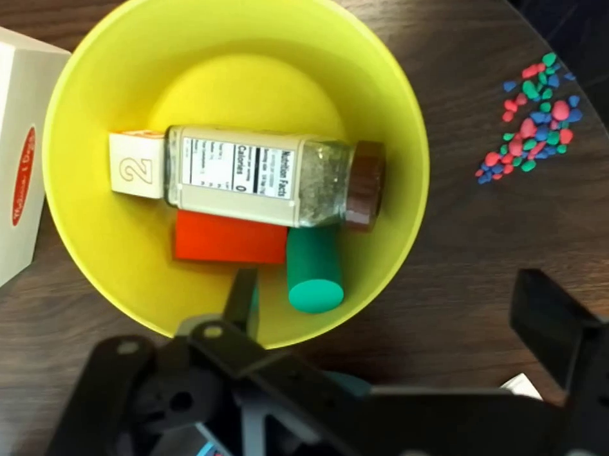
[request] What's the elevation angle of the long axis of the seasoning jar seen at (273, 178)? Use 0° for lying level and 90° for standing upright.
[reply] 17 deg
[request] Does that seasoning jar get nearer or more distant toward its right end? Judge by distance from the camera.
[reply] nearer
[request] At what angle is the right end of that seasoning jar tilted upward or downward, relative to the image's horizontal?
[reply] 6 deg down
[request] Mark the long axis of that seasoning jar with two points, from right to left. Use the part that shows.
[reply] (381, 190) and (163, 166)
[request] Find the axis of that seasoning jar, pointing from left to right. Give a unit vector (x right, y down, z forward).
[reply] x=0.97, y=0.13, z=-0.20
